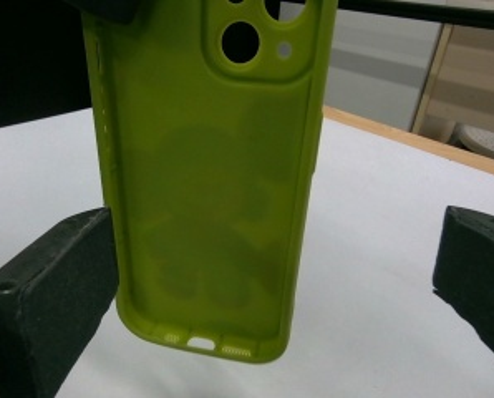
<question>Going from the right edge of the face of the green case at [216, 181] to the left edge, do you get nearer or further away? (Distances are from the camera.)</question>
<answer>Further away.</answer>
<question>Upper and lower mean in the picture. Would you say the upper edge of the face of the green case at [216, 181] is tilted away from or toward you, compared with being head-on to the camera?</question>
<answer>Toward me.</answer>
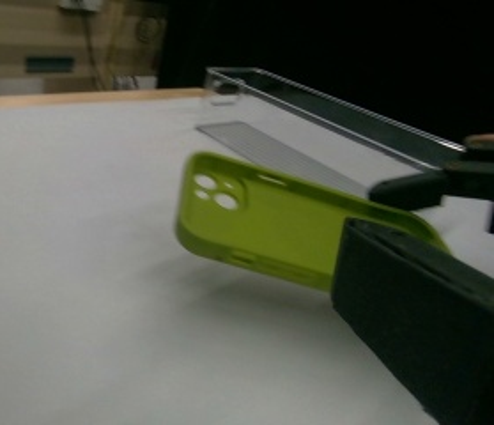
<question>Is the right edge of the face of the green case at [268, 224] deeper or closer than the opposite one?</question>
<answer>Deeper.</answer>
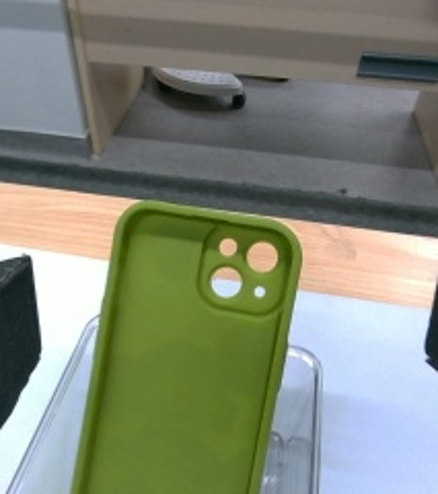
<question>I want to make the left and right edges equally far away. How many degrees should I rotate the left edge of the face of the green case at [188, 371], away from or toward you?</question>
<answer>Turn it toward me by 5 degrees.</answer>
